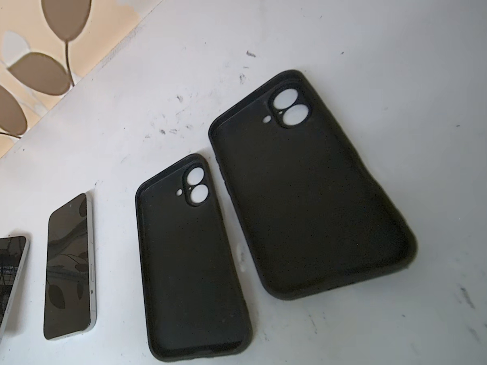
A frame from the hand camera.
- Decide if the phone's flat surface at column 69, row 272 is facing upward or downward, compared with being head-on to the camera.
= up
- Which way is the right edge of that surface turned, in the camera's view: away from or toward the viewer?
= toward
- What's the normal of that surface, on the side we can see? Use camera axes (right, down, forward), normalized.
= [-0.28, -0.45, -0.84]
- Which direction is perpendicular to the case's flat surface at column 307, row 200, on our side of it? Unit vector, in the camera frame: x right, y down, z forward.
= [-0.32, -0.48, -0.82]
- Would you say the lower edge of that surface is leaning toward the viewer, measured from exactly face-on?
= yes
